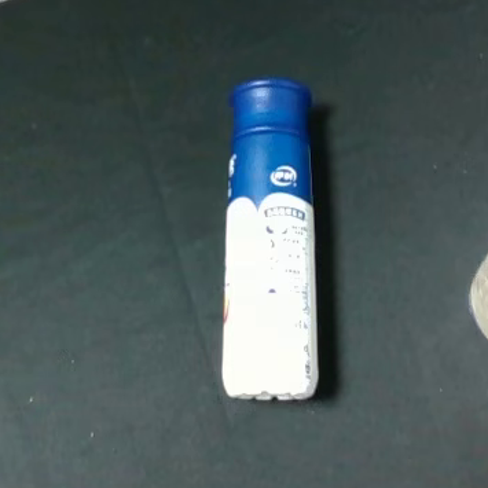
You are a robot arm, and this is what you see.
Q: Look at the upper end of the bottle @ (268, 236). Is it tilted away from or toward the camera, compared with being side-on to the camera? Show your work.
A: Ends: upper (266, 78); lower (270, 399)
Axis, lower to upper (right, down, forward): (0.00, -0.97, 0.25)
Result: away from the camera
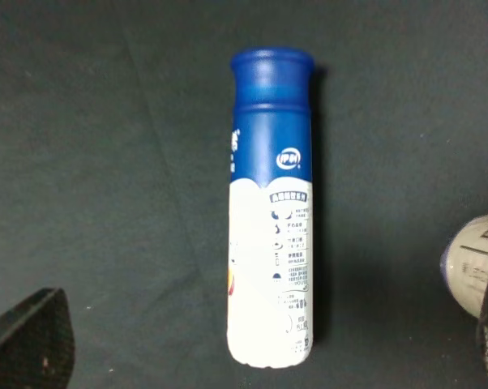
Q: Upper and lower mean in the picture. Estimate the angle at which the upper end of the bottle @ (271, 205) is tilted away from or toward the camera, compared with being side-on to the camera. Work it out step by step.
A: Ends: upper (272, 47); lower (271, 367)
Axis, lower to upper (right, down, forward): (0.00, -1.00, -0.03)
Result: toward the camera by 3 degrees
